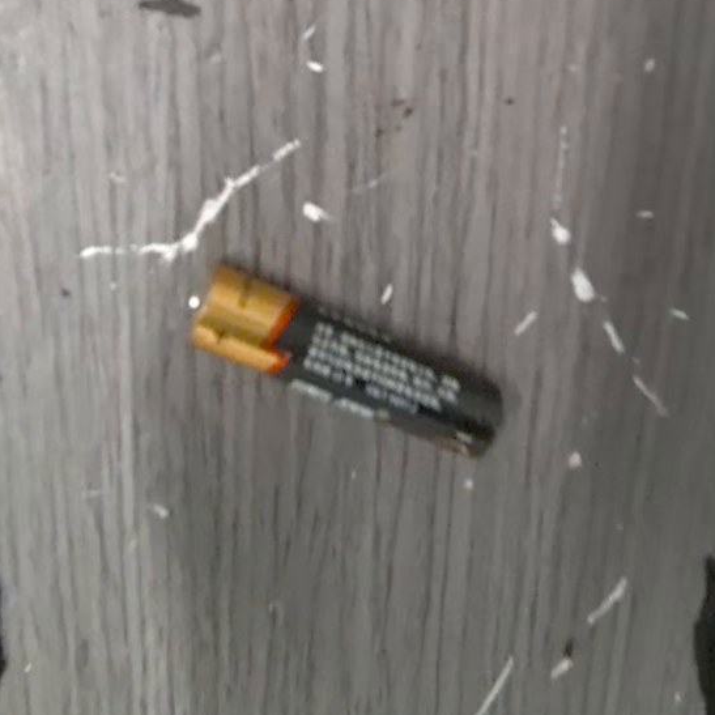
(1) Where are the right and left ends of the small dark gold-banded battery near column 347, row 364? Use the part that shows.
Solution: column 497, row 430 and column 200, row 301
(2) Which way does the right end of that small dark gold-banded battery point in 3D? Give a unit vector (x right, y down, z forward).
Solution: [0.87, 0.35, 0.34]
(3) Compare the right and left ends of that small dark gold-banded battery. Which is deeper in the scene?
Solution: right
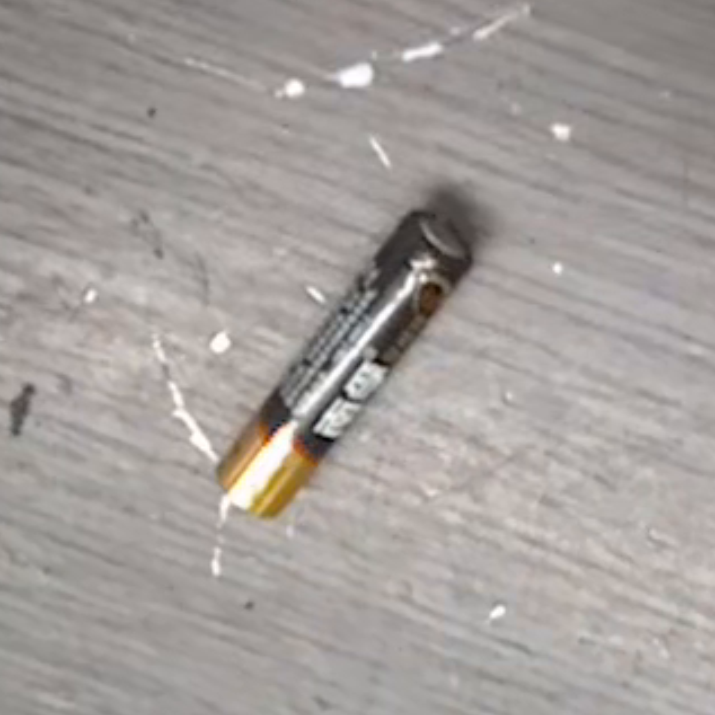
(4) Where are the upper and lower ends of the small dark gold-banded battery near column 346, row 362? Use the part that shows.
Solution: column 454, row 216 and column 234, row 513
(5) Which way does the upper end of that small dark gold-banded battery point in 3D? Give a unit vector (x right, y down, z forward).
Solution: [0.57, -0.74, -0.35]
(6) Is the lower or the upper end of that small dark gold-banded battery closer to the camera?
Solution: upper
